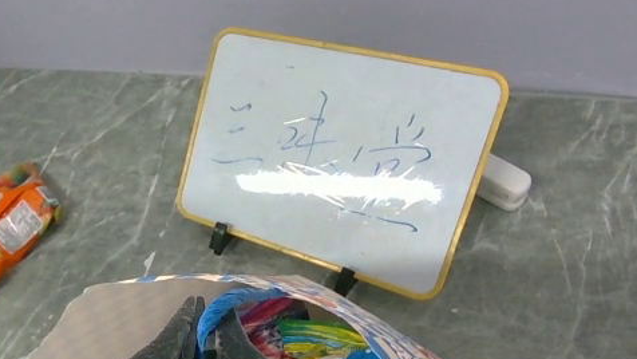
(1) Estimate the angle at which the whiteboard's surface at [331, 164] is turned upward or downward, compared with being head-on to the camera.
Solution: Up by 4 deg
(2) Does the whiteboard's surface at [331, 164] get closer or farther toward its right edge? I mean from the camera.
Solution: Closer
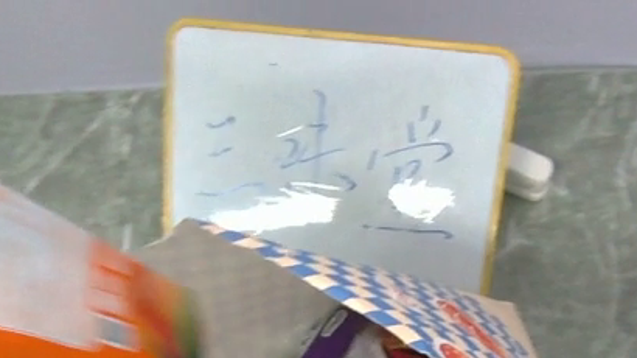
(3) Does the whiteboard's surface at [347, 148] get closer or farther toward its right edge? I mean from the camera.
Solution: Closer
